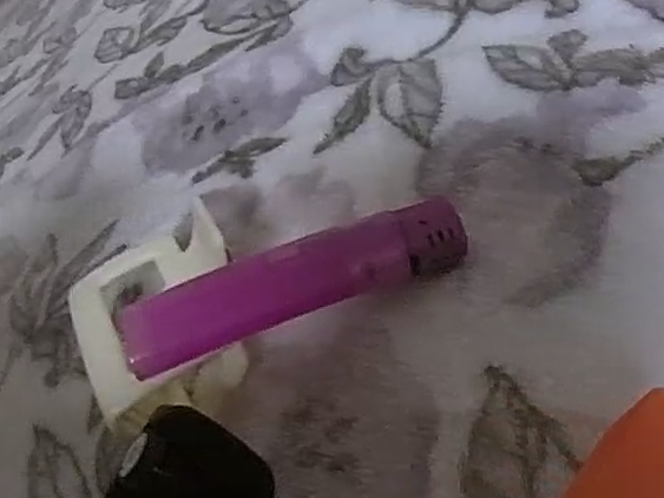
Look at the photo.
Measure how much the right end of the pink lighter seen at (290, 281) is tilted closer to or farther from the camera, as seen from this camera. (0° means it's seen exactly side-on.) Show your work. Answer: Ends: right (462, 223); left (123, 350)
Axis, left to right (right, down, forward): x=0.95, y=-0.30, z=0.12
Result: 3 degrees farther
